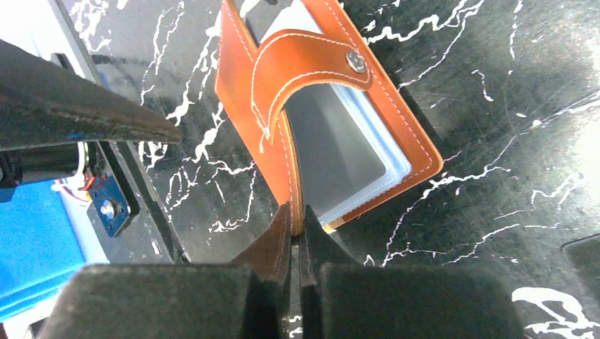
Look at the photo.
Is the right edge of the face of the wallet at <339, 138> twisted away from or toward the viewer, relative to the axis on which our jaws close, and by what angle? Toward the viewer by 36 degrees
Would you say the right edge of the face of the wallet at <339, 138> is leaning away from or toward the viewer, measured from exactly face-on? Toward the viewer
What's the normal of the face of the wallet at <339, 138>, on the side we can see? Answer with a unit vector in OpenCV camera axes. (-0.57, 0.18, -0.80)
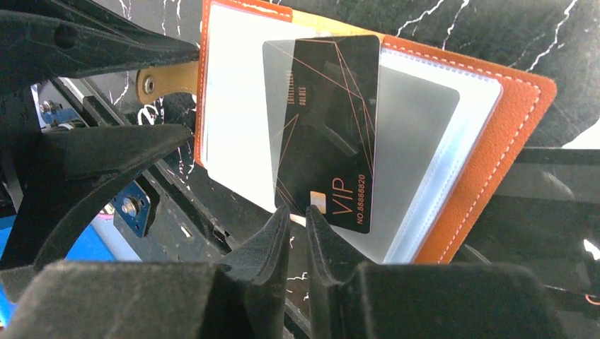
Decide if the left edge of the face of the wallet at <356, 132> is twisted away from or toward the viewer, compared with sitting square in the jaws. Away from the viewer
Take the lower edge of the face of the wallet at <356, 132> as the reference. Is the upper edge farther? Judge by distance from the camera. No
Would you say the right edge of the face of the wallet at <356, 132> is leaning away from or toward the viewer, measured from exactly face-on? Toward the viewer
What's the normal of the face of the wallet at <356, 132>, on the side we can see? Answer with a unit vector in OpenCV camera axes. (-0.51, 0.33, -0.79)
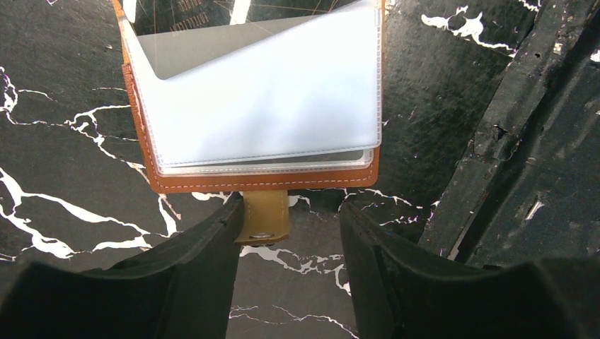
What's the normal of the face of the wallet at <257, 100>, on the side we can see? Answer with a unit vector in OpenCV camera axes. (0.00, 0.35, -0.94)
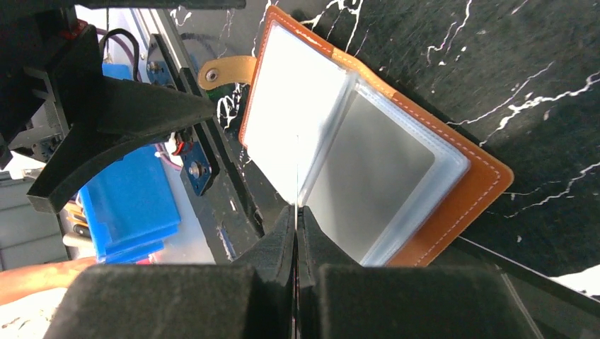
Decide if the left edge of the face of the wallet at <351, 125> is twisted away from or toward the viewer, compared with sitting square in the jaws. Away from the viewer
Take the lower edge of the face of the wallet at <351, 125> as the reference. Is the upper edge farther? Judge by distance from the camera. No
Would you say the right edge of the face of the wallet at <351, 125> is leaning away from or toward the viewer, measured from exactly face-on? Toward the viewer
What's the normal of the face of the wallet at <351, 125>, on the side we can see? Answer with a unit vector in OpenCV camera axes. (-0.72, 0.28, -0.64)
